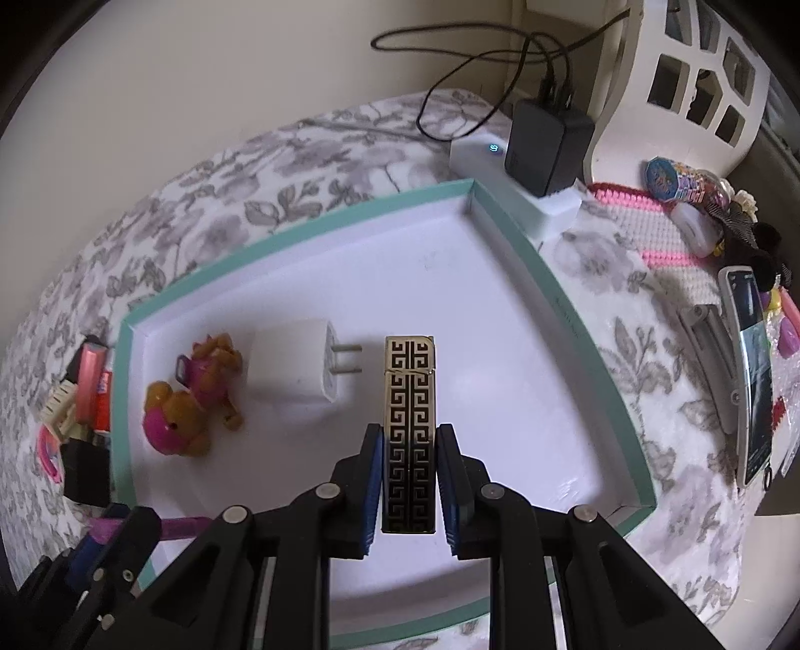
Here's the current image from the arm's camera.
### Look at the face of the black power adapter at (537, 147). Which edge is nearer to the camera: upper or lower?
the upper edge

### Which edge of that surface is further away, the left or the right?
the left edge

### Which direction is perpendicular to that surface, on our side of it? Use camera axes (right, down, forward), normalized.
(-0.83, 0.52, -0.19)

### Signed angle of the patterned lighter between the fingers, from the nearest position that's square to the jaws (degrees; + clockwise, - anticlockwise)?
0

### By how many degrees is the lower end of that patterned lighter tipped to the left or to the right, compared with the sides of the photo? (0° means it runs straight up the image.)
0°

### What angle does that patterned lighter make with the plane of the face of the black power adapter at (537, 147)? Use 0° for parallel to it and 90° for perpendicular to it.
34°

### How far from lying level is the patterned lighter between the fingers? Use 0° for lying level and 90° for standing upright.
6°

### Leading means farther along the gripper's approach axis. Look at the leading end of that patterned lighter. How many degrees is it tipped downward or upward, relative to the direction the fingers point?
58° upward

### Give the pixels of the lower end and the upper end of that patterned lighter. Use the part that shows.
(411, 533) and (410, 336)

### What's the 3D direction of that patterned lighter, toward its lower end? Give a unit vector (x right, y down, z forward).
(0.00, 0.93, -0.37)

